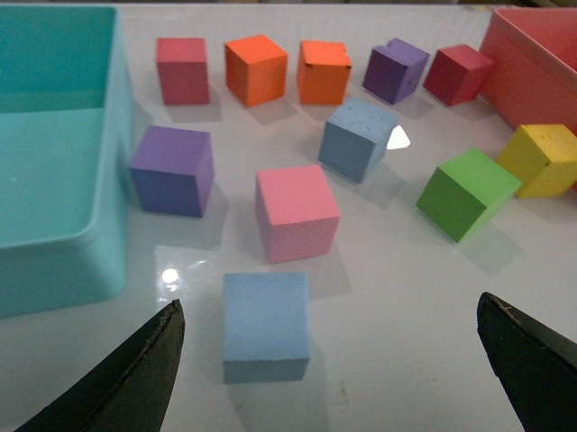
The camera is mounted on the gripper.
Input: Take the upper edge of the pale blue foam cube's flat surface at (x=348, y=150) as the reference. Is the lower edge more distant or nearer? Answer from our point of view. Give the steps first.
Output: Normal (right, down, forward): [-0.57, 0.60, -0.55]
Result: more distant
